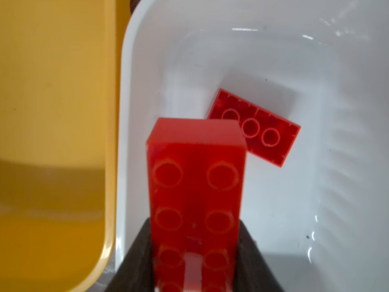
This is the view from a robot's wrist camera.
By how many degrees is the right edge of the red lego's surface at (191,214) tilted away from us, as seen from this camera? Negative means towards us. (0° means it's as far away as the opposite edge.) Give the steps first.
Normal (right, down, forward): (-0.02, 0.38, -0.92)
Result: -2
